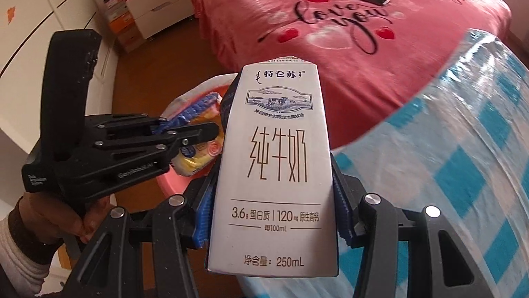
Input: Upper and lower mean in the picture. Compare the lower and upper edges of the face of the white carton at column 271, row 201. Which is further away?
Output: upper
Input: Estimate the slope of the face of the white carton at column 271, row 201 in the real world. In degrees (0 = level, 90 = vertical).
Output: 13°
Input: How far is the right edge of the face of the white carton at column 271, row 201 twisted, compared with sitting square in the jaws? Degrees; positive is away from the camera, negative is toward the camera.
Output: 5
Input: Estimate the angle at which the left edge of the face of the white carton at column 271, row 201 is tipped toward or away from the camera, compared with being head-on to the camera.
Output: toward by 3°
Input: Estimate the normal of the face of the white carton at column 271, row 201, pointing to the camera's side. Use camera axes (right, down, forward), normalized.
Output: x=0.03, y=-0.44, z=-0.90
